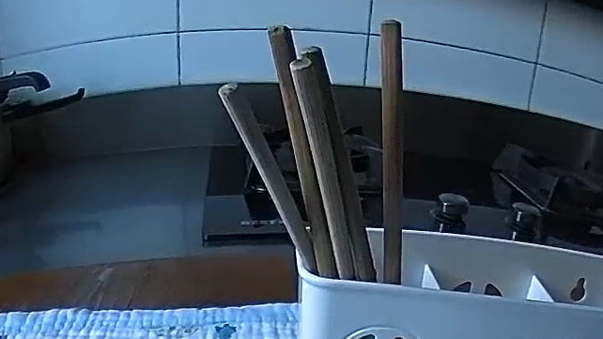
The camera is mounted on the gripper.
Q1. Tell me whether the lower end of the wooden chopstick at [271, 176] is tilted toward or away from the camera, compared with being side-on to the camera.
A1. away

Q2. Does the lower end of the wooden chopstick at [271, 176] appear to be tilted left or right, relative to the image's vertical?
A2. right

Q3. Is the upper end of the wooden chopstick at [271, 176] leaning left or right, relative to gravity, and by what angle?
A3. 21 deg left

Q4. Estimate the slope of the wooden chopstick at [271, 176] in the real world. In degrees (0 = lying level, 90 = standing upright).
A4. 62 deg

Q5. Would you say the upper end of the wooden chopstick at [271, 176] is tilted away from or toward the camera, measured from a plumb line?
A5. toward

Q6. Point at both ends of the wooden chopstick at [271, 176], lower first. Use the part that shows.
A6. [315, 270] and [226, 84]

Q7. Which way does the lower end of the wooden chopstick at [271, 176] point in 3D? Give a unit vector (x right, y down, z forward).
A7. x=0.30, y=0.78, z=0.55

